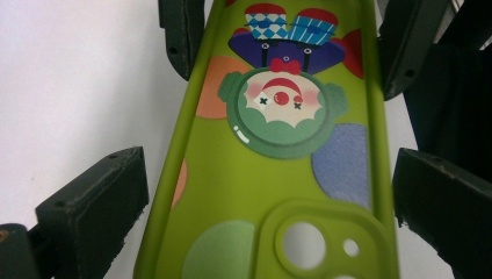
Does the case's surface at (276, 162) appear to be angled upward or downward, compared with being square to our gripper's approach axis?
up
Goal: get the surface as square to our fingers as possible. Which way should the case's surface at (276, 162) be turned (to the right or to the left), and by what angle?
turn it 4° right
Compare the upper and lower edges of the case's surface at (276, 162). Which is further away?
upper
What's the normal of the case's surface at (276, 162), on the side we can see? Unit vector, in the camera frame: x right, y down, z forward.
[-0.05, -0.39, -0.92]
